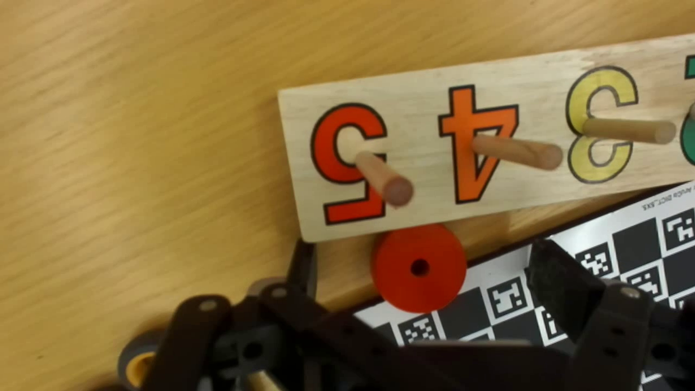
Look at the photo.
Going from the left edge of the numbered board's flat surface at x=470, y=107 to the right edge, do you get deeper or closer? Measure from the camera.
deeper
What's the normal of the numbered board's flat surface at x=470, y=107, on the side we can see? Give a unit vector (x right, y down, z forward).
[0.10, 0.24, -0.97]
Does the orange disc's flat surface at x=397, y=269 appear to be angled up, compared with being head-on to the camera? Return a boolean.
false
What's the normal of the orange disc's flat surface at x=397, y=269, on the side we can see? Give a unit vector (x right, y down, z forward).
[0.06, 0.14, -0.99]
